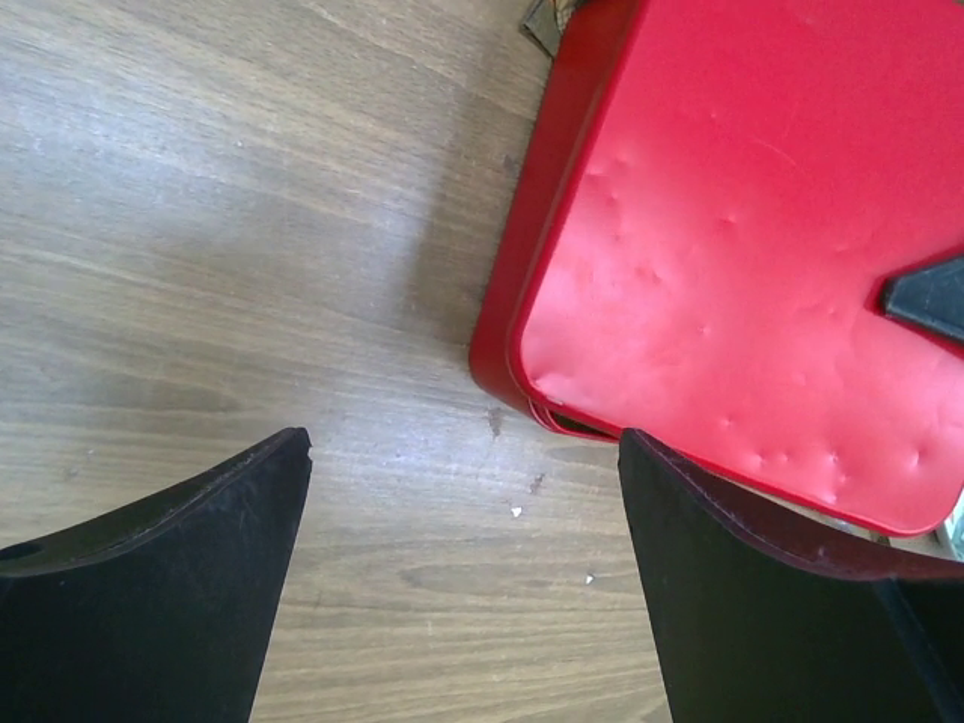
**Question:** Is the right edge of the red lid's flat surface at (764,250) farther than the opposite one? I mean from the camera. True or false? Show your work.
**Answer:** Normal (right, down, forward): x=0.10, y=0.08, z=-0.99
Result: true

